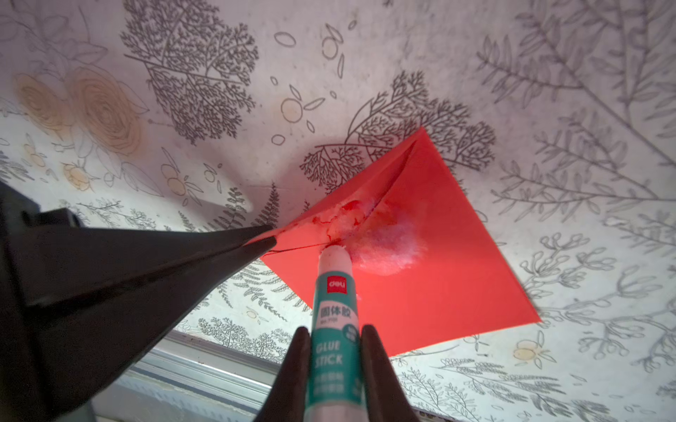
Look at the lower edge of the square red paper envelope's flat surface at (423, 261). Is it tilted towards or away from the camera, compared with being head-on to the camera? away
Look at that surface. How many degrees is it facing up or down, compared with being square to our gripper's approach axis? 7° down
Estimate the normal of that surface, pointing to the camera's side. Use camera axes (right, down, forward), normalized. x=-0.16, y=0.55, z=-0.82
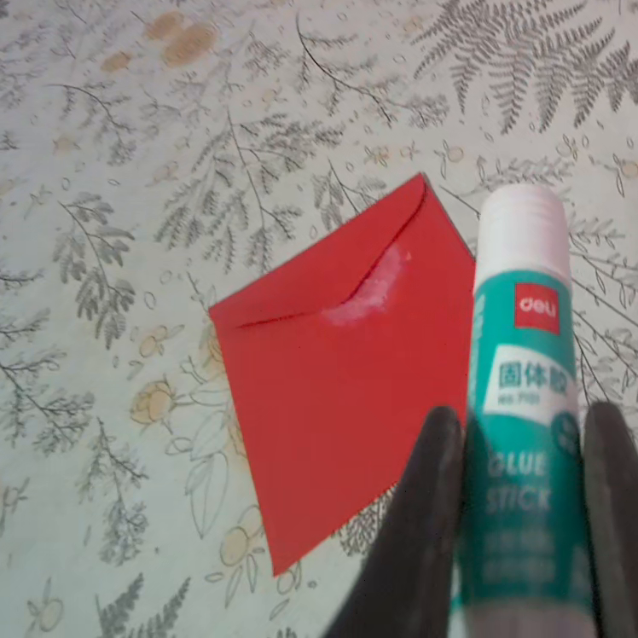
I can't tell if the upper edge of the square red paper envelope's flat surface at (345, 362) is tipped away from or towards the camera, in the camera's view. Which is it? away
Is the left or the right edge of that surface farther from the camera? left
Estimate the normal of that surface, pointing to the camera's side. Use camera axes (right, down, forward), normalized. x=-0.43, y=-0.39, z=-0.81
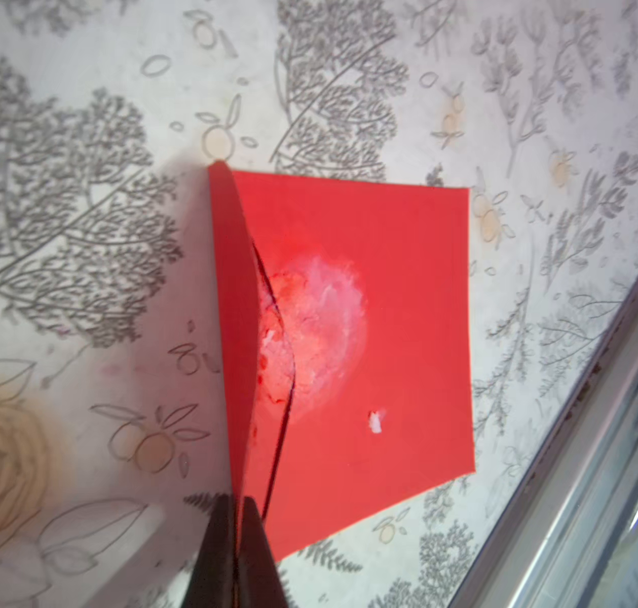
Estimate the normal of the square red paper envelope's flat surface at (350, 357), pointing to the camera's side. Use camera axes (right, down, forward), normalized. x=0.61, y=0.05, z=-0.79
